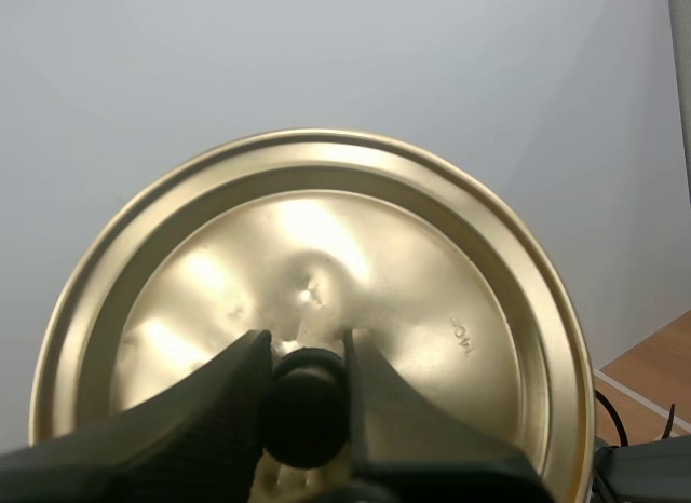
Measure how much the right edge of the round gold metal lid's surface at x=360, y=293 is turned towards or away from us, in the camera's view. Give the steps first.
Normal (right, down, forward): [-0.05, -0.15, -0.99]
Result: towards by 1°
